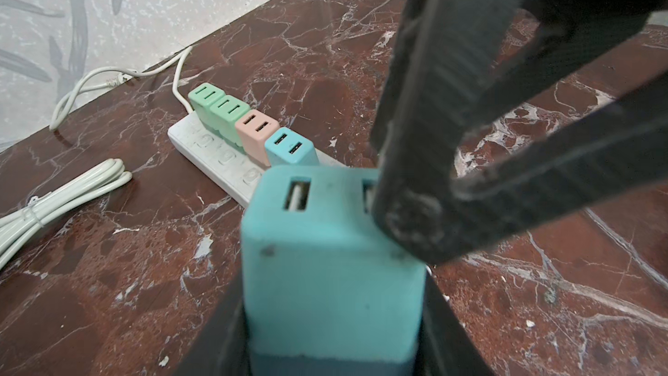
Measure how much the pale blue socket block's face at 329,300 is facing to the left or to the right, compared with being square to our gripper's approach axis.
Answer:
left by 4 deg
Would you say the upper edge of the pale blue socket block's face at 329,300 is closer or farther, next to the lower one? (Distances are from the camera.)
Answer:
closer
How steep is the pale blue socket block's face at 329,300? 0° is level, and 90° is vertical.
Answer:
68 deg
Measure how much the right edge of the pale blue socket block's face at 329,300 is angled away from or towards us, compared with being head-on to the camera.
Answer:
towards by 7 deg
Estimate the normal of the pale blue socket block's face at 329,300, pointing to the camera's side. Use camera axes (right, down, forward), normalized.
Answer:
(-0.08, 0.53, -0.84)
